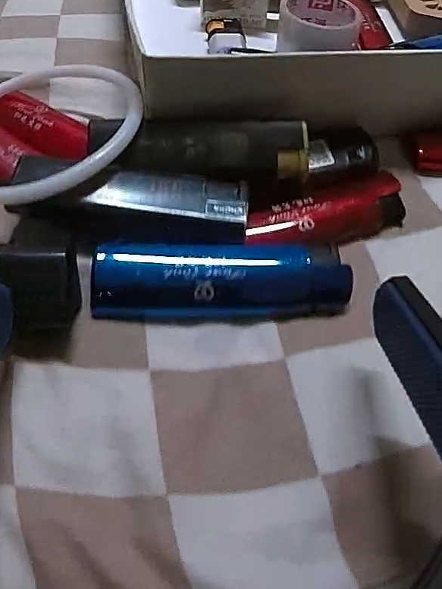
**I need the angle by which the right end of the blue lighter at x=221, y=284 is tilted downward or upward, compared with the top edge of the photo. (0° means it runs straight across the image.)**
Up by 1 deg

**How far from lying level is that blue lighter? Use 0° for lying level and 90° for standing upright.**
0 deg

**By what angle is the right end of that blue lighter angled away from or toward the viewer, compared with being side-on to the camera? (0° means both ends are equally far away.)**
Away by 8 deg

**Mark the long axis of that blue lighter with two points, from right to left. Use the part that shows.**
x=352, y=278 and x=90, y=283

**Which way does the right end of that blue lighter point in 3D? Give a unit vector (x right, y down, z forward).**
[0.99, -0.02, 0.12]

